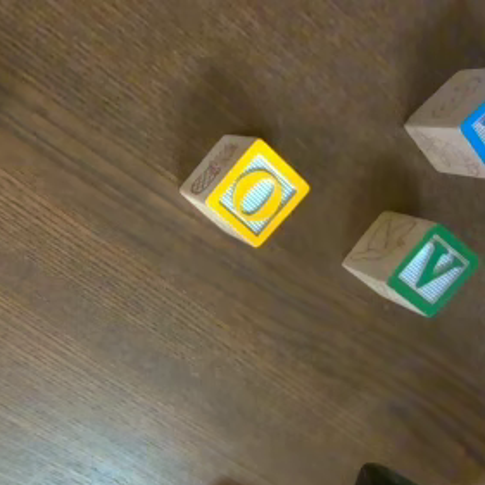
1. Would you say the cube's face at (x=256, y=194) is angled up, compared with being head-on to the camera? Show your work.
Normal (right, down, forward): x=0.40, y=0.22, z=-0.89
Result: no
